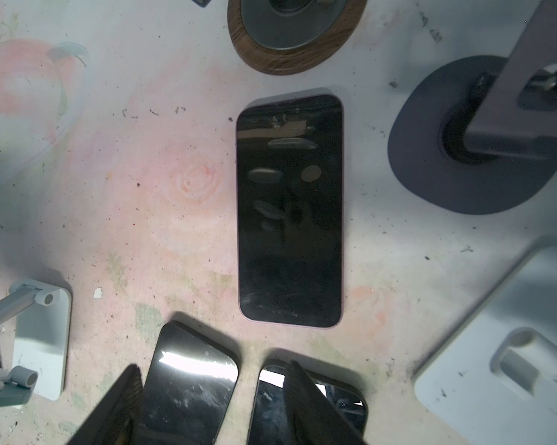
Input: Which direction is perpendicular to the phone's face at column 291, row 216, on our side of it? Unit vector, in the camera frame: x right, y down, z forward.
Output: [-0.08, 0.01, -1.00]
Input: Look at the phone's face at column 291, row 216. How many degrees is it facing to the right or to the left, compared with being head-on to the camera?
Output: 2° left
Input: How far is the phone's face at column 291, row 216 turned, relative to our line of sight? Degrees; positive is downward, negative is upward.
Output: 0
